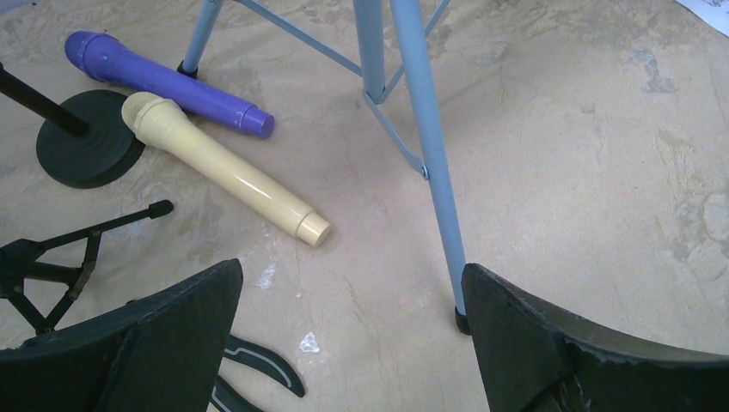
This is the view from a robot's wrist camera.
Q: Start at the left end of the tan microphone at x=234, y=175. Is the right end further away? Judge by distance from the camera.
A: no
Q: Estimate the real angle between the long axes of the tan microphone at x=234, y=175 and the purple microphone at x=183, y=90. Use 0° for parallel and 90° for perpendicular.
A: 9 degrees
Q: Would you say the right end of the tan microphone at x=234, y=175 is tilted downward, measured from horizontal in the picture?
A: yes
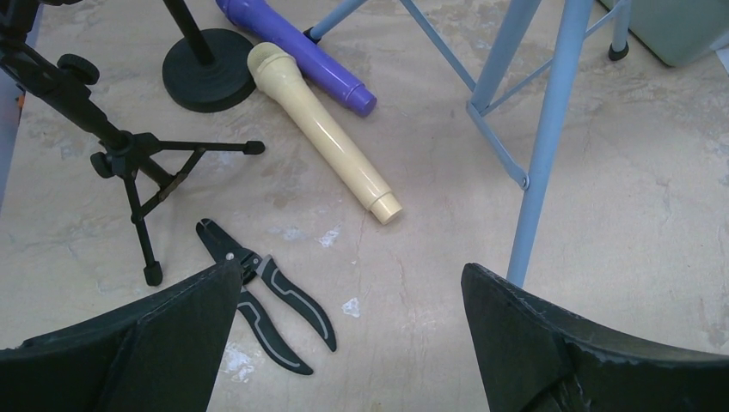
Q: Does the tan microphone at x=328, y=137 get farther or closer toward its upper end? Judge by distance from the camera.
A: farther
